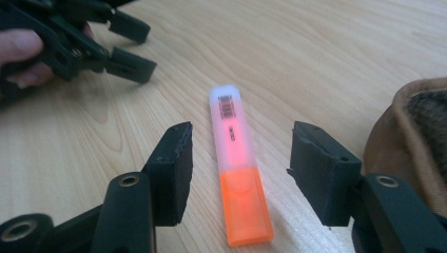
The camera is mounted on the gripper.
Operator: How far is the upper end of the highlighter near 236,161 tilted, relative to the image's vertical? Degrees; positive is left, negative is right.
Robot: 11
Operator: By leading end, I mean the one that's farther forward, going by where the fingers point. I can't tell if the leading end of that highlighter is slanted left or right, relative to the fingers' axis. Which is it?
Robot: Left
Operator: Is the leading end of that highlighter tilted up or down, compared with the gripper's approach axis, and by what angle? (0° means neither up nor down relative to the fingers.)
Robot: 34 degrees up
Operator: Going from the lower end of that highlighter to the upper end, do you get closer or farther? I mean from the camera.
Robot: Farther
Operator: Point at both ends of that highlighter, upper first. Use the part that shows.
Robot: 222,86 and 252,244
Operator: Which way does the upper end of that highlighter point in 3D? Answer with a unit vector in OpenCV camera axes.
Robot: x=-0.13, y=-0.77, z=0.62
